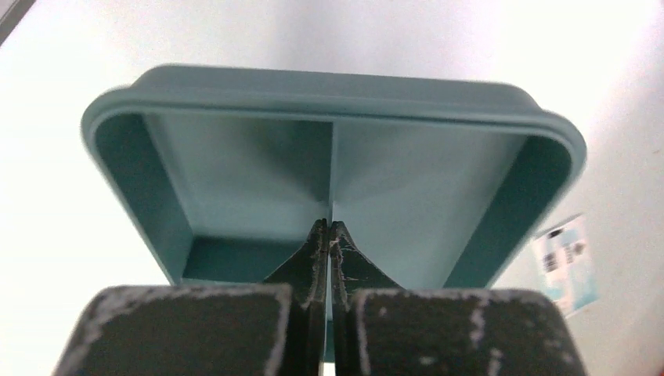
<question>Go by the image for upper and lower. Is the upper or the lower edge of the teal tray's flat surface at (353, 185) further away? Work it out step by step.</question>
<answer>Normal (right, down, forward): (-0.07, 0.68, -0.73)
Result: lower</answer>
